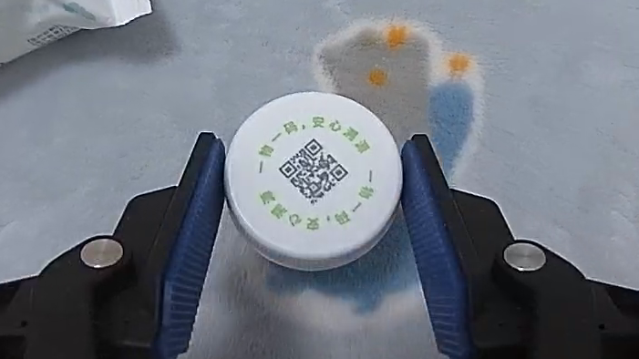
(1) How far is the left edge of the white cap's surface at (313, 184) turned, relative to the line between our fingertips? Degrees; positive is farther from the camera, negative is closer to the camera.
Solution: 0
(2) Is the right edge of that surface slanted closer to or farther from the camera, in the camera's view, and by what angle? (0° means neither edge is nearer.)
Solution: 0 degrees
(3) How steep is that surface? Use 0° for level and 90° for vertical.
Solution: 8 degrees
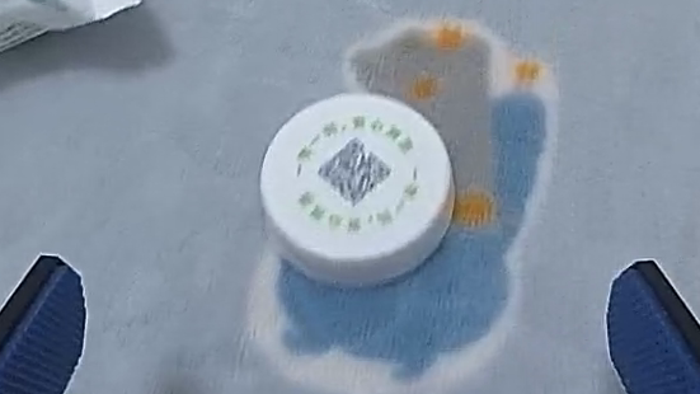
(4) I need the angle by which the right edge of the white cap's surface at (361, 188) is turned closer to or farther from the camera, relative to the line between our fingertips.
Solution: 6 degrees closer to the camera
